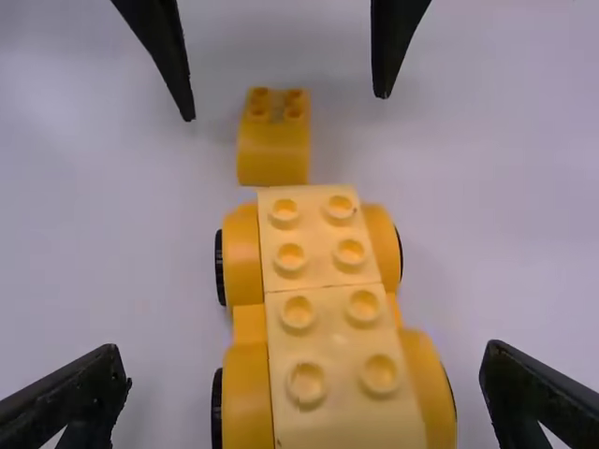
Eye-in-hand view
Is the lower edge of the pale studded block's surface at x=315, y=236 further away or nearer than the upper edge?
Nearer

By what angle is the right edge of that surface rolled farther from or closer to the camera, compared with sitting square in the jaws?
Farther by 3 degrees

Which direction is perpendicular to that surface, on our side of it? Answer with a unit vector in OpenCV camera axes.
(0.03, -0.59, -0.81)

